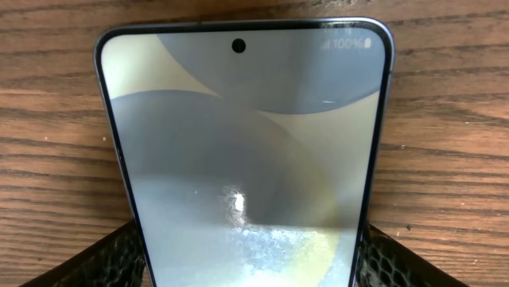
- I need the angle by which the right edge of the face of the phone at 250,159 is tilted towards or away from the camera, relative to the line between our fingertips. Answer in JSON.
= {"direction": "towards", "degrees": 2}
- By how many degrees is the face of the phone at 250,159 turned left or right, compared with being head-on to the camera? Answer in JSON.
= {"direction": "left", "degrees": 3}
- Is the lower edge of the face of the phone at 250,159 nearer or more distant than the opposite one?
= more distant
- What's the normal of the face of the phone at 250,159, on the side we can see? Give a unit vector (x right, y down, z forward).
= (-0.04, 0.39, -0.92)
